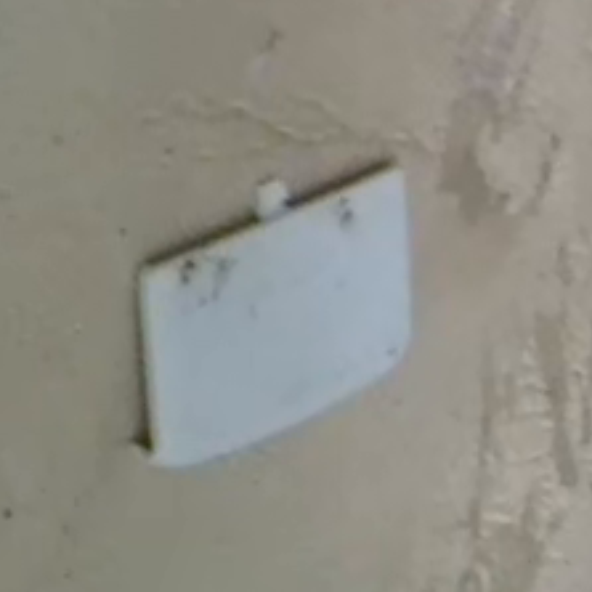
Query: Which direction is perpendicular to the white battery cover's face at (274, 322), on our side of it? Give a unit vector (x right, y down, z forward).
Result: (0.70, 0.41, -0.58)
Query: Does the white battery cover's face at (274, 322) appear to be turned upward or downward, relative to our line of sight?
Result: downward
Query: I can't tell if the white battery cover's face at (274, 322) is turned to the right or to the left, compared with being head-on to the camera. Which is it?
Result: to the right
